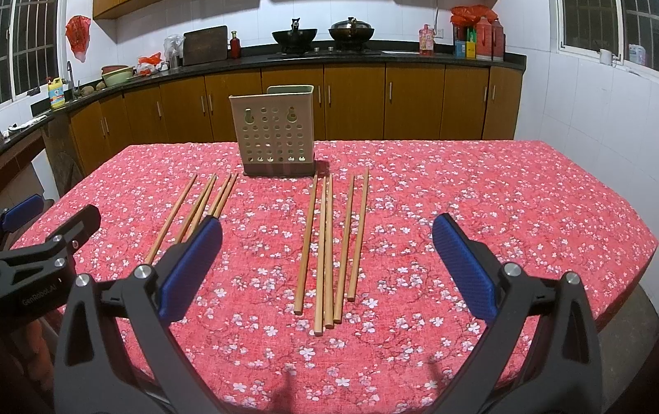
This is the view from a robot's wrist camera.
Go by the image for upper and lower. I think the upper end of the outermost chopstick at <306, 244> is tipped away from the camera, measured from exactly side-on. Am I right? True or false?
True
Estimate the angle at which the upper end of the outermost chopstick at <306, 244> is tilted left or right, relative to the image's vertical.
Right by 8 deg
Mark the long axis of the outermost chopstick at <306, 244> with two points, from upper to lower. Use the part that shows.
<316, 172> and <297, 315>
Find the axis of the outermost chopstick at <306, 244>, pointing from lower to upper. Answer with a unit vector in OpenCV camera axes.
(0.03, -0.62, 0.78)
